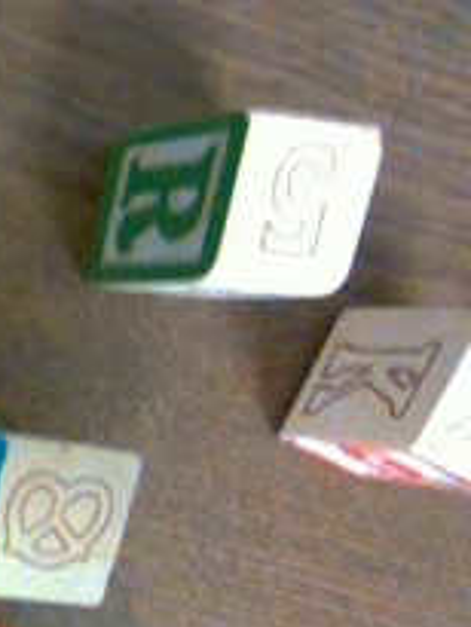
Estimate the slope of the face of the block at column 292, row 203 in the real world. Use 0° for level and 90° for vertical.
2 degrees
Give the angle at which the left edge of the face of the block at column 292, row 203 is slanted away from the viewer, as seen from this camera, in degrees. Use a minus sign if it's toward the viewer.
-48
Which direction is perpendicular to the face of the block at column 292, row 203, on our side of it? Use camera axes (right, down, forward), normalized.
(0.73, 0.06, -0.68)
